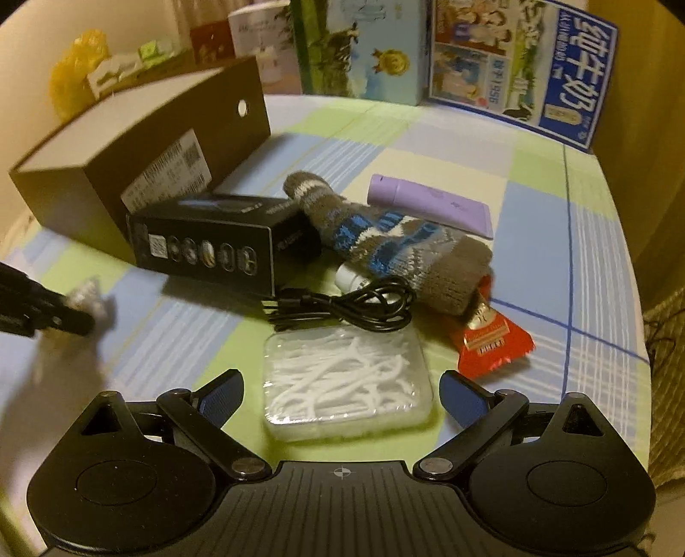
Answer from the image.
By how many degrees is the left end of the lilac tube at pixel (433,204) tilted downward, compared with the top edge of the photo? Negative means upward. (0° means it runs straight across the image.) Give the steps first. Ends: left (368,187); right (496,224)
Result: -16
